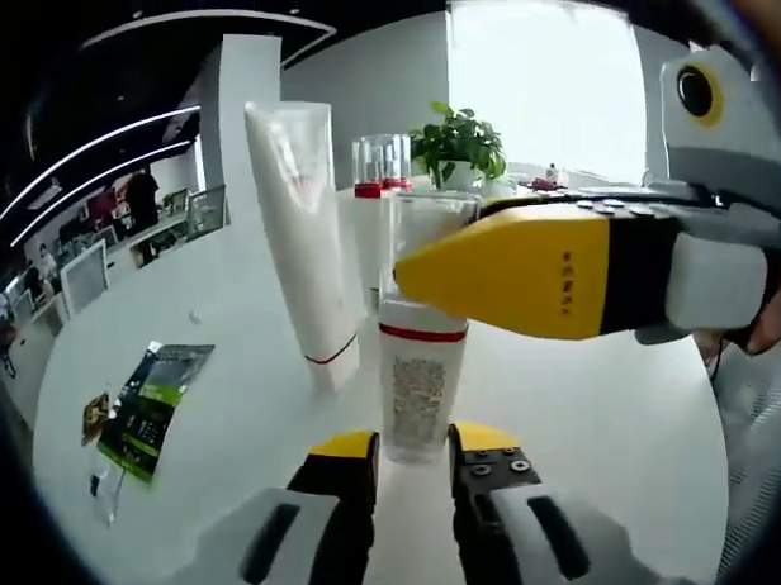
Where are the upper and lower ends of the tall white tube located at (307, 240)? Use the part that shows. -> (289, 93) and (345, 385)
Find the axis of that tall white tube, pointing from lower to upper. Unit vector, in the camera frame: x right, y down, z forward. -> (-0.10, -0.88, -0.46)
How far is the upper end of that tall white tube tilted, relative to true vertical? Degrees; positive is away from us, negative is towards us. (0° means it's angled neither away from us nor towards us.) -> 3
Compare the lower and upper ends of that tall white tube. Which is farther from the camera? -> the lower end
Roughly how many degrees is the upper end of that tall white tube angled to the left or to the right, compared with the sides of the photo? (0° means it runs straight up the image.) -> 11° to the left
